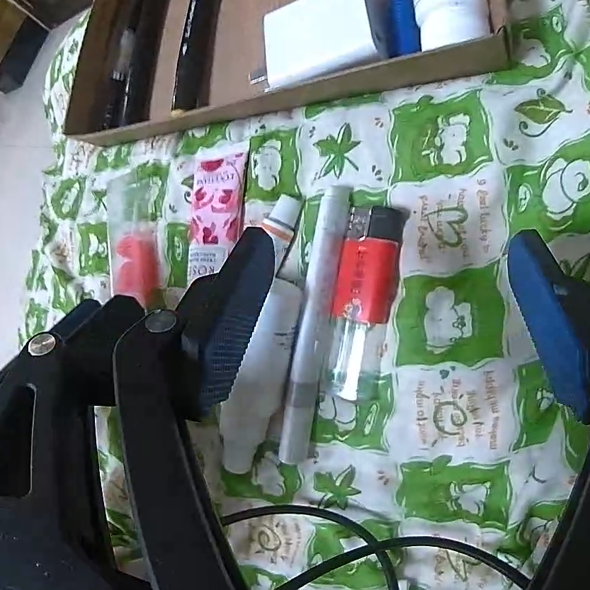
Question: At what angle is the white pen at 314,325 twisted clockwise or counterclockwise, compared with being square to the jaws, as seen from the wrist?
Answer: 11° CW

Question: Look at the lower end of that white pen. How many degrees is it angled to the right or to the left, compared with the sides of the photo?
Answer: 9° left

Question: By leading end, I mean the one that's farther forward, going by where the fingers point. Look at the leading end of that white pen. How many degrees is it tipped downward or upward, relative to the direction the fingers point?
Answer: 55° up

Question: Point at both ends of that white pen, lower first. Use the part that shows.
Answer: 292,464 and 339,185

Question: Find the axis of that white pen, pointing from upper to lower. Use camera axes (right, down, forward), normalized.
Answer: (-0.18, 0.98, 0.07)

